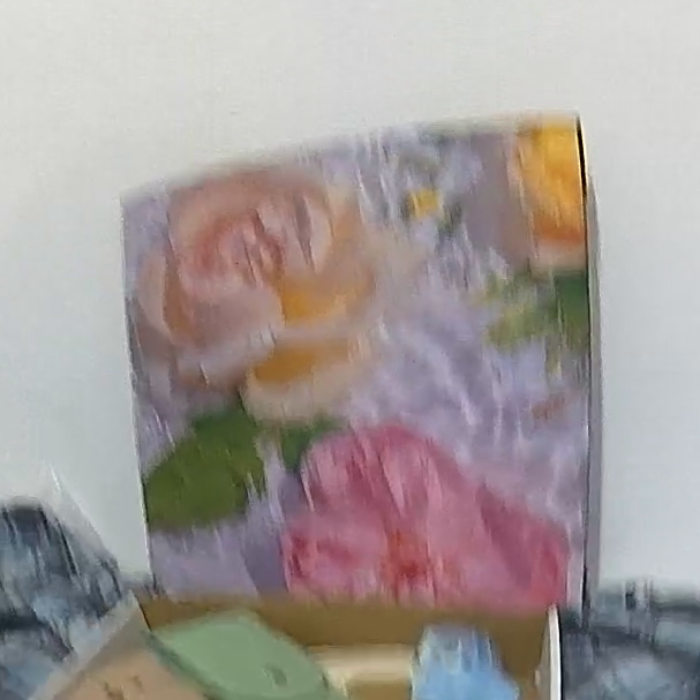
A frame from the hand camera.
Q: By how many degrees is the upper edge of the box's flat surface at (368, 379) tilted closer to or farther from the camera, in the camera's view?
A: 0 degrees
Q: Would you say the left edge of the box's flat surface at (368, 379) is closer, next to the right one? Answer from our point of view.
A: no
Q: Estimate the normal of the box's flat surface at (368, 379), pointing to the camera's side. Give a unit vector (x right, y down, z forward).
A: x=-0.41, y=-0.03, z=-0.91
